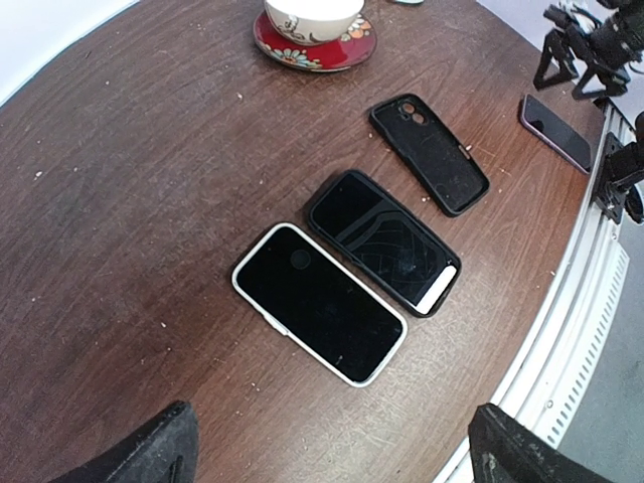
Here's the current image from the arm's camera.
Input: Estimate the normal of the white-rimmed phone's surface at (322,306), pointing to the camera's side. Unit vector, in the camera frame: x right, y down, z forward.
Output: (0.14, -0.27, -0.95)
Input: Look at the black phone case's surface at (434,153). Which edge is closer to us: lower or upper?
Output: the lower edge
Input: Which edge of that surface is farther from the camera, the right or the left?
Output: the right edge
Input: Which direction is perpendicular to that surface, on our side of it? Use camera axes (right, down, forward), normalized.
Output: (0.14, -0.29, -0.95)
